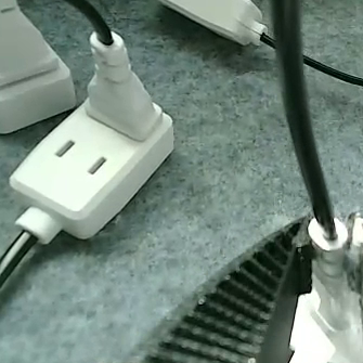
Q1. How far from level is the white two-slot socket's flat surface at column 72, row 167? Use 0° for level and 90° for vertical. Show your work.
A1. Normal (right, down, forward): (-0.05, -0.39, -0.92)
Up: (0.01, -0.54, -0.84)
Result: 10°.

